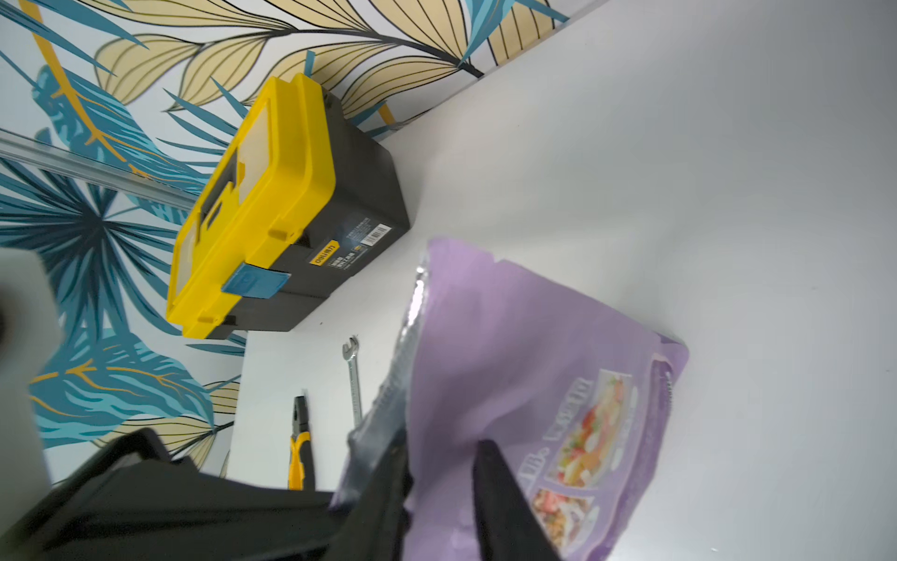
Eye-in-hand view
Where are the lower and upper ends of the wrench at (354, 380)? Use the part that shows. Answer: (359, 426) and (348, 336)
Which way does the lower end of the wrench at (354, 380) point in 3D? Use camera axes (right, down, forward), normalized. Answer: (0.24, 0.89, -0.38)
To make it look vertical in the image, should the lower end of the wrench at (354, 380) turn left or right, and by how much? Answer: Turn it 7° left
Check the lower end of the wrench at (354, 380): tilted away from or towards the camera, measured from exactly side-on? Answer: Towards the camera
